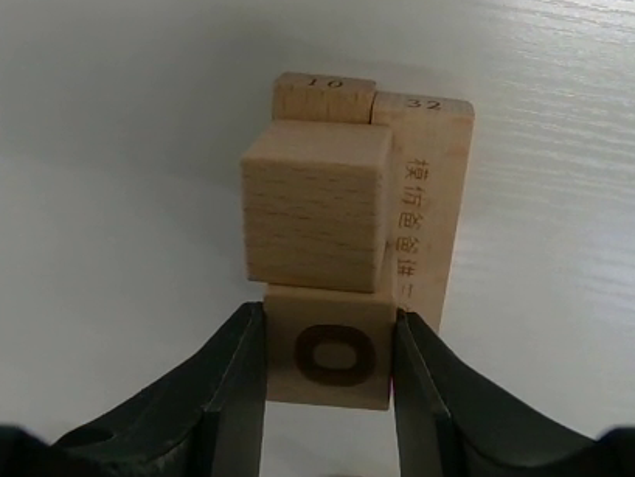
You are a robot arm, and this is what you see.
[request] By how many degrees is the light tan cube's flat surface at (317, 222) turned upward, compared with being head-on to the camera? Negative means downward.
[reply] -25
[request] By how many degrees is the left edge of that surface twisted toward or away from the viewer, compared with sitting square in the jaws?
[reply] away from the viewer by 9 degrees
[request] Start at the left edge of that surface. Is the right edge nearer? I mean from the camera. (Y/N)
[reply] Y
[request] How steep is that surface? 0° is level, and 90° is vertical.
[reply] 1 degree
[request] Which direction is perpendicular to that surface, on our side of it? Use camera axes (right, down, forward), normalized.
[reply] (-0.18, 0.44, -0.88)
